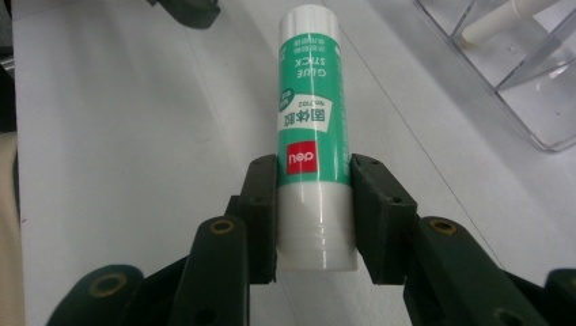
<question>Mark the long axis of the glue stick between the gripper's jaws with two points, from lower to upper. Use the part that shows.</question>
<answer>column 318, row 269 and column 308, row 5</answer>
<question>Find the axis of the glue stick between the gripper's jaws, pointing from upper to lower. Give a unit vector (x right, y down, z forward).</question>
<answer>[0.01, 0.95, -0.32]</answer>
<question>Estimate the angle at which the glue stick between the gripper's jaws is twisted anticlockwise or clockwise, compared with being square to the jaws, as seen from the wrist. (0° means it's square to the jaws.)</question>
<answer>1 degree anticlockwise</answer>
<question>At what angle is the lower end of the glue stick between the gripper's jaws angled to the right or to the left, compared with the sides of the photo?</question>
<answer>2 degrees to the right</answer>
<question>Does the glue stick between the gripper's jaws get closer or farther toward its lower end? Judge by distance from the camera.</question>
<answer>closer</answer>
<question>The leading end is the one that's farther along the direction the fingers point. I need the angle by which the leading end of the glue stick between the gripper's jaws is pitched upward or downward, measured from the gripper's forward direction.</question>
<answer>54 degrees upward</answer>
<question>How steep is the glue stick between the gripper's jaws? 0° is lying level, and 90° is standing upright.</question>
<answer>4 degrees</answer>
